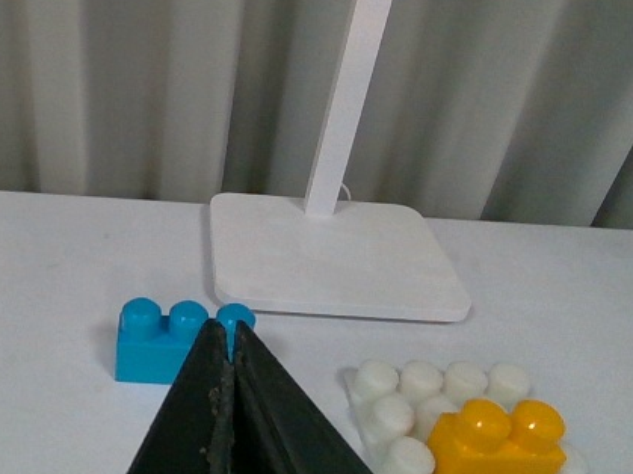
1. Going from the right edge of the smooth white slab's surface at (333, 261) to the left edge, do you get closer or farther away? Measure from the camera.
Closer.
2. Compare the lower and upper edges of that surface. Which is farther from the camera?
Upper.
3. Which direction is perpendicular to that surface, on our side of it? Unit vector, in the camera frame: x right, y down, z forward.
x=0.20, y=-0.84, z=-0.51
